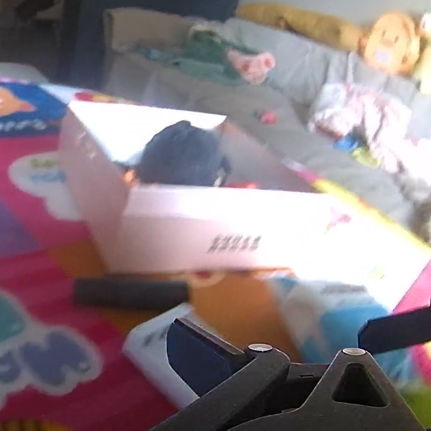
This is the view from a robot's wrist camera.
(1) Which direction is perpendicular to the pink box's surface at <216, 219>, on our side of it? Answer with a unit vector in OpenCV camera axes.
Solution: [0.51, 0.50, -0.70]
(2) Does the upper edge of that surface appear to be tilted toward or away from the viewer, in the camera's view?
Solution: Toward the viewer.
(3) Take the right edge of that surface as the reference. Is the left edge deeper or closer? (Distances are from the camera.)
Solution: Closer.
